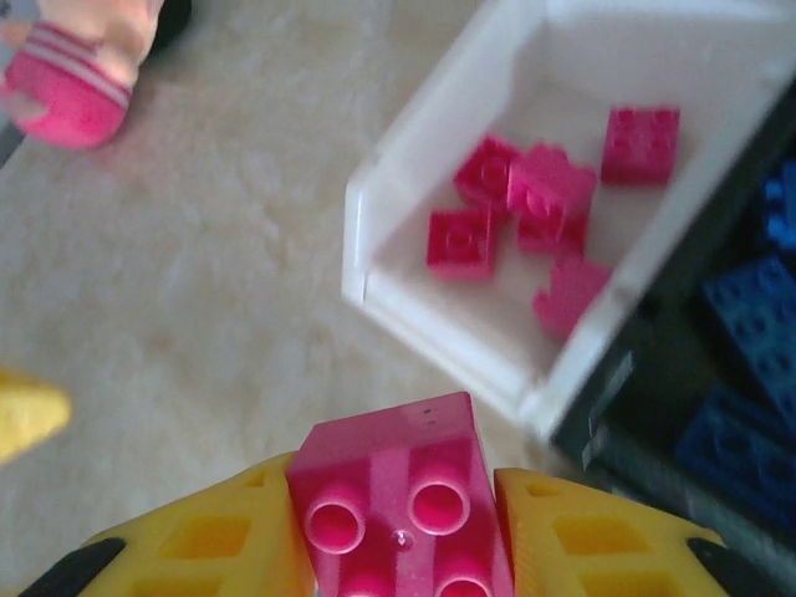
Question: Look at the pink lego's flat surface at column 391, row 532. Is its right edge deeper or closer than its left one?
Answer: closer

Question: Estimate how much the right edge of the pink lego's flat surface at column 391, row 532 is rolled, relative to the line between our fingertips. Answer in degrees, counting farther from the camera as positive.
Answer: -6

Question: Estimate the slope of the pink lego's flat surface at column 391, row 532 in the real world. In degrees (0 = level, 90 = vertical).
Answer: 26°

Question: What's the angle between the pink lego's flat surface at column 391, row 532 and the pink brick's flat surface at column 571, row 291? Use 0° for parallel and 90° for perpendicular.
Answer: 28°

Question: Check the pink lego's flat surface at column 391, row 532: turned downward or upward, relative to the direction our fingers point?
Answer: up

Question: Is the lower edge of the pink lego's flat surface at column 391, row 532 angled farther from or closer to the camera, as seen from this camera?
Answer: farther

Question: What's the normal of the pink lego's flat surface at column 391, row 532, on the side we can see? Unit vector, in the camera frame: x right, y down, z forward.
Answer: [-0.11, 0.10, -0.99]

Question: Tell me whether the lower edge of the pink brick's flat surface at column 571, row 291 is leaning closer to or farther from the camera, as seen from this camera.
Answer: closer

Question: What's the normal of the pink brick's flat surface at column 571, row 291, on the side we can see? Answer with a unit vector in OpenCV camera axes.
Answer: [-0.38, -0.28, -0.88]

